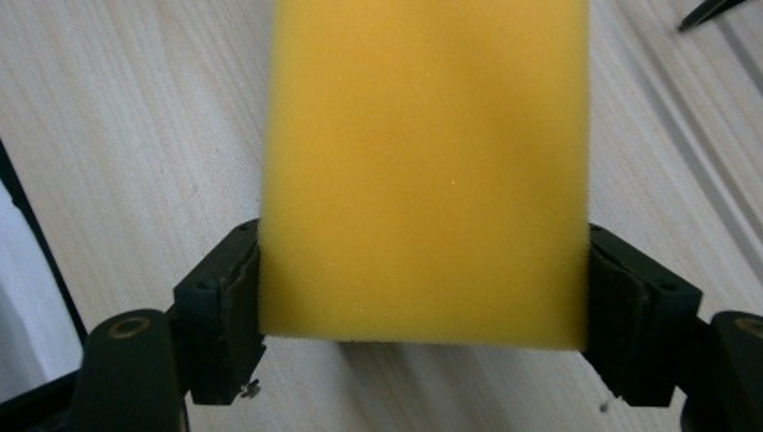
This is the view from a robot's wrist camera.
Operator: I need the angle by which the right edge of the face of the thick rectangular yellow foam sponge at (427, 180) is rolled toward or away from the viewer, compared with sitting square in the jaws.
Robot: 3 degrees toward.
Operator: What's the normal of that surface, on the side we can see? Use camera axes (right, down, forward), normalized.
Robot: x=-0.04, y=-0.03, z=-1.00
